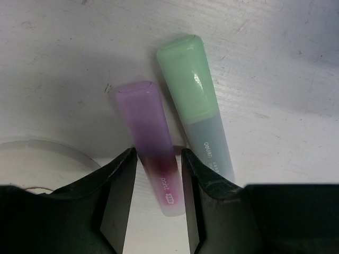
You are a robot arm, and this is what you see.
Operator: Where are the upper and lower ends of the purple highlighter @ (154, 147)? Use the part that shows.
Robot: (133, 82) and (176, 216)
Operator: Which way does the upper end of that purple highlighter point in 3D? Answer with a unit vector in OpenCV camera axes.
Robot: x=-0.20, y=-0.82, z=-0.54
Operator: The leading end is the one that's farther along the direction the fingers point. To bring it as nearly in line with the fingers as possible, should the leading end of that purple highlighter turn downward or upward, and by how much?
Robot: turn it 73° down
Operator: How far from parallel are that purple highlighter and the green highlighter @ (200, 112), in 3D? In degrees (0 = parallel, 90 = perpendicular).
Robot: 9°
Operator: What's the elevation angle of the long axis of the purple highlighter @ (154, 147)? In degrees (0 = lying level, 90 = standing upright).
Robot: 1°
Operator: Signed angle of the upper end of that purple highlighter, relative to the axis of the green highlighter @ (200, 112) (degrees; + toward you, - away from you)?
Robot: 0
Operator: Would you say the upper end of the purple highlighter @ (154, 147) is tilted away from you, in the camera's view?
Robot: no
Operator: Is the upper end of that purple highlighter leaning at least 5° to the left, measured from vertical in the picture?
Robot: yes
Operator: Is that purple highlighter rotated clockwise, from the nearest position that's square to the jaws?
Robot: no
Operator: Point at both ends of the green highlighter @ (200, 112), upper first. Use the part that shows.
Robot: (176, 38) and (223, 185)
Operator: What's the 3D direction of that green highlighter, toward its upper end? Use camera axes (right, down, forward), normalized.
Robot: x=-0.34, y=-0.76, z=-0.56
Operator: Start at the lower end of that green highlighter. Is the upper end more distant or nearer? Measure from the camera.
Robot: nearer
